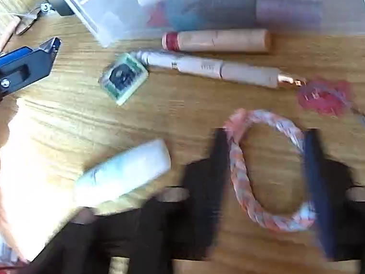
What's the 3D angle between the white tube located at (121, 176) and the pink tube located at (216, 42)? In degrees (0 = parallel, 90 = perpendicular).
40°

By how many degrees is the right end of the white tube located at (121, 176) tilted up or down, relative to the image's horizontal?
28° up

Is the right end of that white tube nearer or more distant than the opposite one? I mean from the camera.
Nearer

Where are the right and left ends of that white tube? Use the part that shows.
(169, 150) and (74, 201)

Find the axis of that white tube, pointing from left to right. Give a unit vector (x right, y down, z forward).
x=0.85, y=-0.47, z=-0.24

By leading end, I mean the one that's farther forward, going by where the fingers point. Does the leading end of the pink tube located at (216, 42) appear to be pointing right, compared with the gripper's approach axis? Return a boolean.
False

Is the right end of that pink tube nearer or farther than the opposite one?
Nearer

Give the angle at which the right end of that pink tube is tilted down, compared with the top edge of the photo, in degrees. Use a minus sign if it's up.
0

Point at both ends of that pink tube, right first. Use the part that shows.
(271, 42) and (161, 43)

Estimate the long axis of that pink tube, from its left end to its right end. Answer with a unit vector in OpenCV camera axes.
x=0.82, y=0.14, z=-0.56

